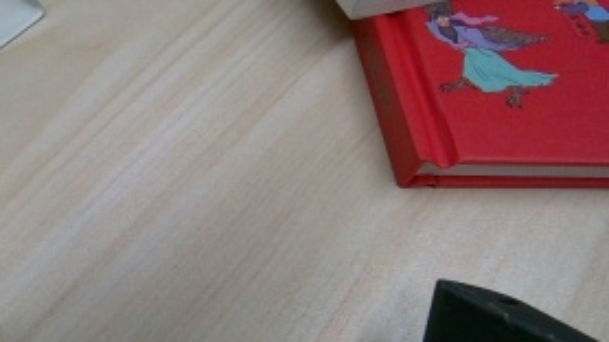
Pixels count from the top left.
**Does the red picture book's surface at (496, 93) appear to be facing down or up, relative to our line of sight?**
up

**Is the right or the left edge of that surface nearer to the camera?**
left

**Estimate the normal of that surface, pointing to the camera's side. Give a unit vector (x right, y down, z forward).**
[0.25, -0.60, -0.76]

